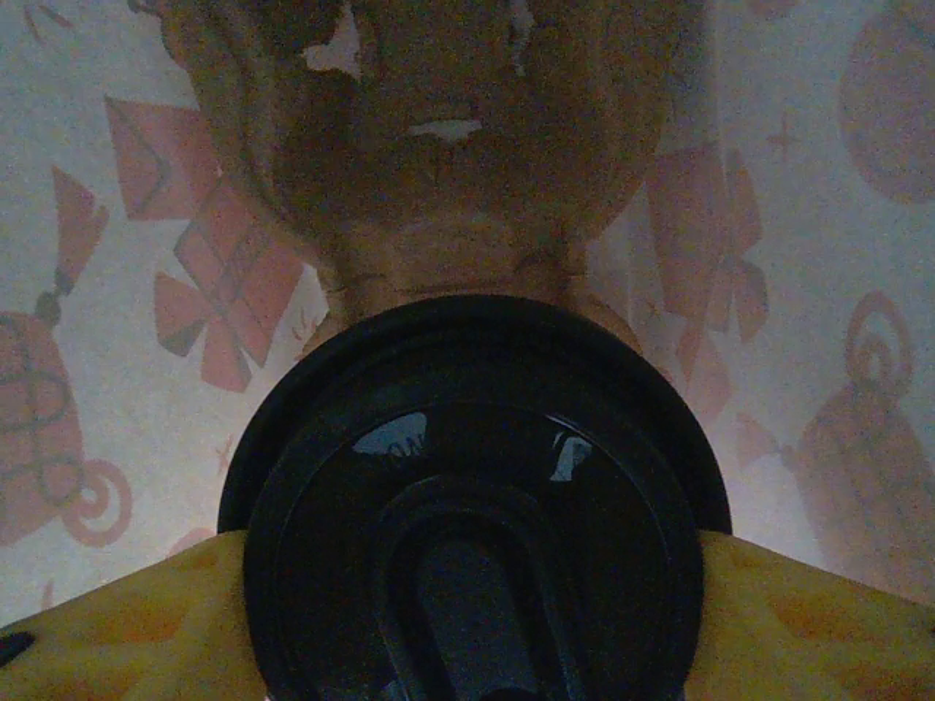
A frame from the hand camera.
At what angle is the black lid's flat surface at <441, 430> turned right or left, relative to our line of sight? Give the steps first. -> Normal (right, down, forward): [0.00, 0.14, -0.99]
Result: 3° left
